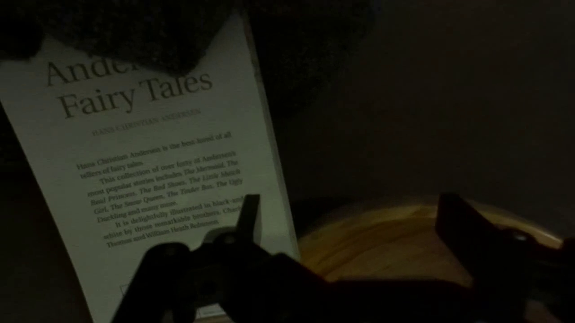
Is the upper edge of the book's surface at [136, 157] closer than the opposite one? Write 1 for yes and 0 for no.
1

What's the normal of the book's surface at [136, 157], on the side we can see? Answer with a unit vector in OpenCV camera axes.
x=0.07, y=0.31, z=-0.95

